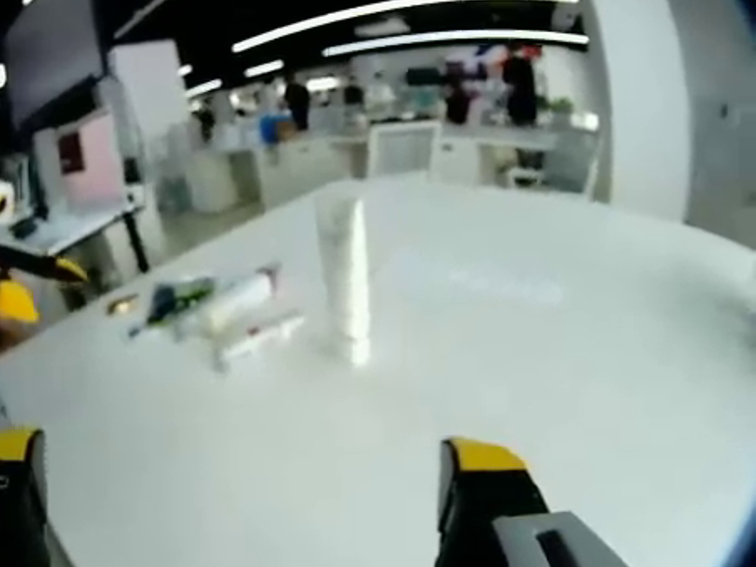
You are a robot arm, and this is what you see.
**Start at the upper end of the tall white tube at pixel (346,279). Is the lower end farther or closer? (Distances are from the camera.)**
farther

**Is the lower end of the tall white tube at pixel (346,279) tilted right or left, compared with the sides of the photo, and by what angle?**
4 degrees right

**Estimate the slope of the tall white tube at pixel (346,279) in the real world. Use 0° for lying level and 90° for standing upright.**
88 degrees

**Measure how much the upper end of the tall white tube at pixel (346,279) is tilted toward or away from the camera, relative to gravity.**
2 degrees away

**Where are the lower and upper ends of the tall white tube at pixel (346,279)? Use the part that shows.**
(351,366) and (337,193)

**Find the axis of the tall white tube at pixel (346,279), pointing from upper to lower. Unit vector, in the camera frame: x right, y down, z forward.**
x=0.03, y=0.89, z=0.45

